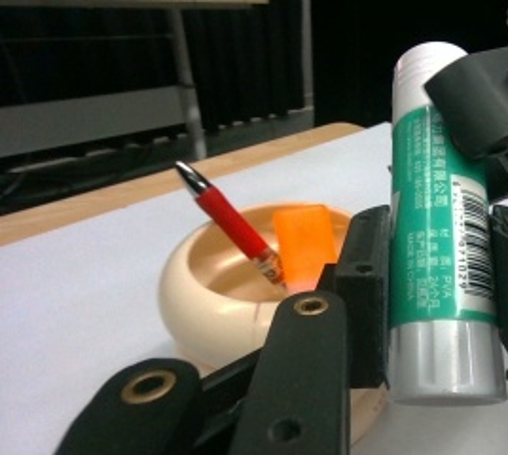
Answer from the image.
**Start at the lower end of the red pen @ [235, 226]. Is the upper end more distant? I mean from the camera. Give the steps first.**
Ends: upper [177, 162]; lower [288, 284]
Axis, lower to upper (right, down, forward): x=-0.62, y=-0.75, z=-0.22
Result: no

